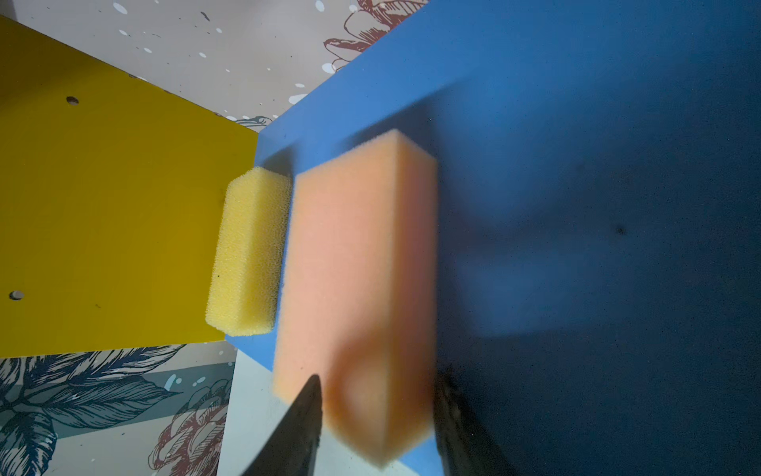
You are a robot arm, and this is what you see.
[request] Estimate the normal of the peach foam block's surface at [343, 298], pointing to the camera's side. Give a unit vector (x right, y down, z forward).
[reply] (-0.67, -0.16, -0.72)
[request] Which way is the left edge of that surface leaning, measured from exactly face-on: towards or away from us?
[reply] Away from us
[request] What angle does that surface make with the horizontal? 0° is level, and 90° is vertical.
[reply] 1°
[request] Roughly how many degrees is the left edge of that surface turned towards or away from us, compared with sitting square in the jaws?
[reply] 43° away from us
